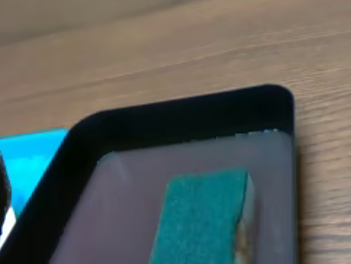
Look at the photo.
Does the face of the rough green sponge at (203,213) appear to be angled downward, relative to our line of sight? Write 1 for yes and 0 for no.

0

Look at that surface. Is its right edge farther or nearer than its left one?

Nearer.

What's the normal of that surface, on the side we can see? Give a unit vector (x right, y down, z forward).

(-0.33, -0.73, -0.59)

